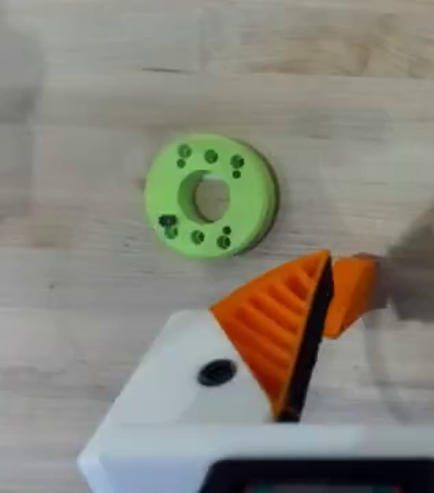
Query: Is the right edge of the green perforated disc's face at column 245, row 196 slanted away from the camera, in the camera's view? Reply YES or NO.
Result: NO
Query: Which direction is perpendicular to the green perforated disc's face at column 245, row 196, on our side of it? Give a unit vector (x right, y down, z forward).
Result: (-0.44, 0.04, -0.90)
